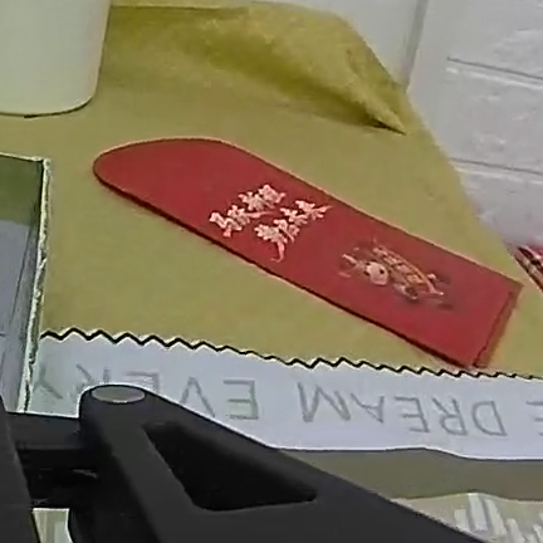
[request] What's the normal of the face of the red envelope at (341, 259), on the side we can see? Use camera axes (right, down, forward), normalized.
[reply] x=0.27, y=-0.85, z=-0.45
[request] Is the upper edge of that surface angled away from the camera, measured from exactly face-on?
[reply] yes
